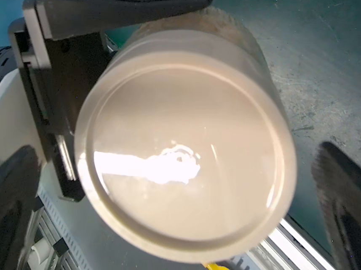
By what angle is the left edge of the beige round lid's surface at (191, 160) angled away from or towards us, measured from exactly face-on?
5 degrees away from us
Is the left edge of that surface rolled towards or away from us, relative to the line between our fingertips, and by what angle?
7 degrees away from us
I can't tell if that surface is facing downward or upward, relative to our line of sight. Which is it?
Downward
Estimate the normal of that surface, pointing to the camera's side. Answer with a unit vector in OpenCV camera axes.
[-0.10, 0.50, -0.86]
